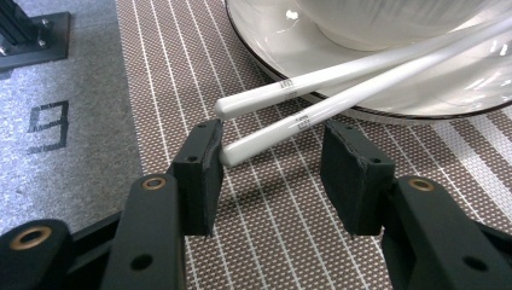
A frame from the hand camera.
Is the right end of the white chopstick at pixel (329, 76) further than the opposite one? yes
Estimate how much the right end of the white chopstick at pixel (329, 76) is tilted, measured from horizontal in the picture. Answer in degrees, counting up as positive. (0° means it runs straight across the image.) 17
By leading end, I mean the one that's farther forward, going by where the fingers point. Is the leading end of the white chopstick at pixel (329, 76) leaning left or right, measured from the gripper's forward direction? right
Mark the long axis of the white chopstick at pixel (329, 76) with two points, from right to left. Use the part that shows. (486, 28) and (215, 111)
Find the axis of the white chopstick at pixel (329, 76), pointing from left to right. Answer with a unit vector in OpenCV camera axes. (0.93, -0.32, 0.19)
